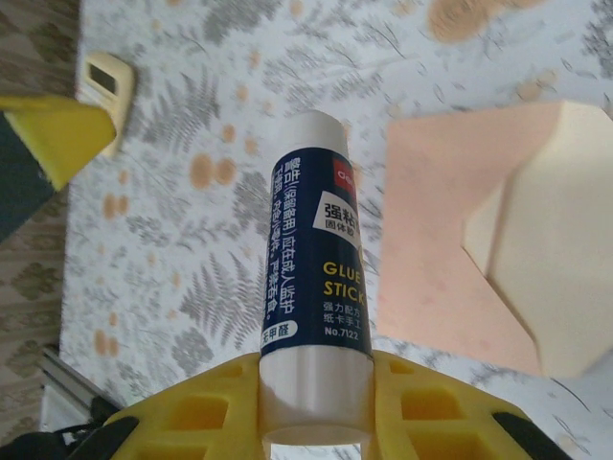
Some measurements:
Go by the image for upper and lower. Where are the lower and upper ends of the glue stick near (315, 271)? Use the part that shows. (317, 445) and (313, 111)
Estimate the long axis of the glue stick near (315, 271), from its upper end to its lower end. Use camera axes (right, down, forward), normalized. (0.00, 0.85, -0.52)
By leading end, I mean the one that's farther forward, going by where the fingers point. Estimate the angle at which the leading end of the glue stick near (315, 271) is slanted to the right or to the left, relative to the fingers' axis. 1° to the right.
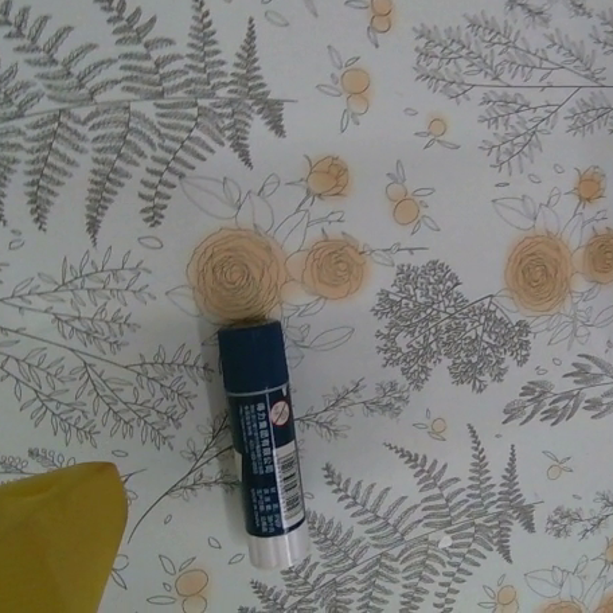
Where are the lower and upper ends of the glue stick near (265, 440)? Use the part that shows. (284, 568) and (248, 324)
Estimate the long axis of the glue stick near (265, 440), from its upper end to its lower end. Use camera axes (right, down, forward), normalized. (0.13, 0.99, 0.09)
